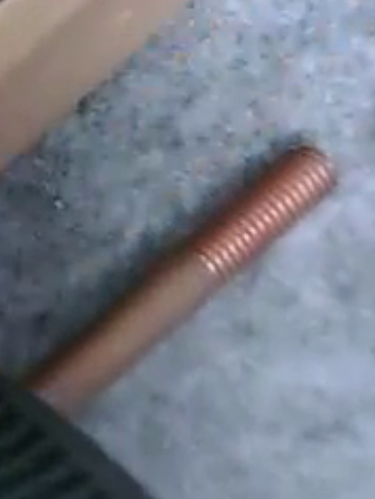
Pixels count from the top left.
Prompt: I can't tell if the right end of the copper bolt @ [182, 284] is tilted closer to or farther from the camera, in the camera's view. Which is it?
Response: farther from the camera

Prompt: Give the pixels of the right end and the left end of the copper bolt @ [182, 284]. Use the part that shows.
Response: [324, 155] and [48, 407]

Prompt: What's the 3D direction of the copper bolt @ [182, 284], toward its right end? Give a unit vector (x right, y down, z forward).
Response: (0.70, -0.67, 0.26)

